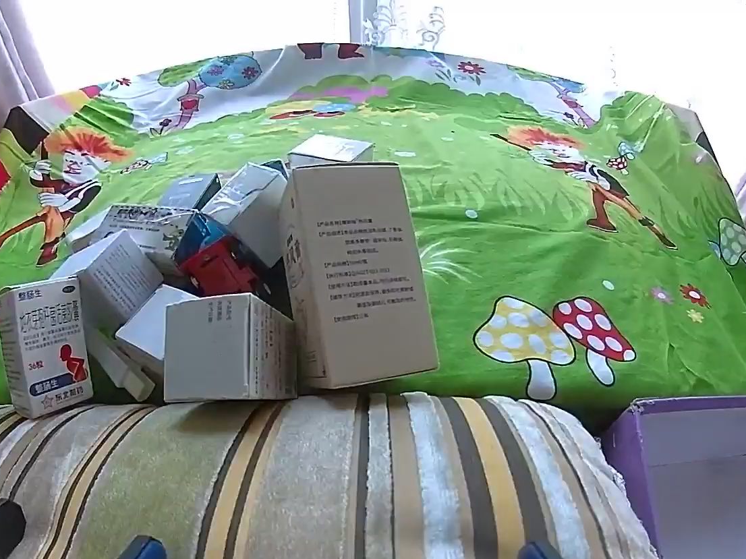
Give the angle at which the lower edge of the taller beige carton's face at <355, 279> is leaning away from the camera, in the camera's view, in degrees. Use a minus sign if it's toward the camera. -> -14
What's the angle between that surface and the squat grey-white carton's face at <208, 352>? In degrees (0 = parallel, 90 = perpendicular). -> 27°.
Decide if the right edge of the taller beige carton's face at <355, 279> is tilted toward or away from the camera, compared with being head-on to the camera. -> Away.
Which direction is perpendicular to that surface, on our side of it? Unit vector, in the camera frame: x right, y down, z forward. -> (0.34, -0.23, -0.91)
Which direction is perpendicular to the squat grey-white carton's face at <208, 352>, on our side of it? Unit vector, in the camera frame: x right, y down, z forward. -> (-0.12, -0.25, -0.96)
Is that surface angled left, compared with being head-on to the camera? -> Yep.
